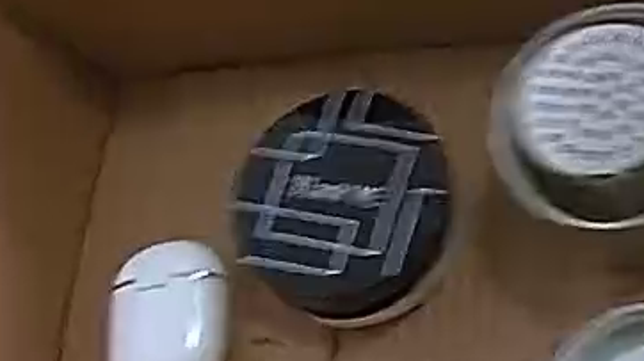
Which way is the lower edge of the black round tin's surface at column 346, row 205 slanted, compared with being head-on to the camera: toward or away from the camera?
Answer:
toward
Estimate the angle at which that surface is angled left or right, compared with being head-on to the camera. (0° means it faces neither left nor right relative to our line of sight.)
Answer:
left by 22 degrees
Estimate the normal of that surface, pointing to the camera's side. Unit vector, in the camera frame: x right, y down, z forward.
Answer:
(-0.36, -0.40, -0.84)
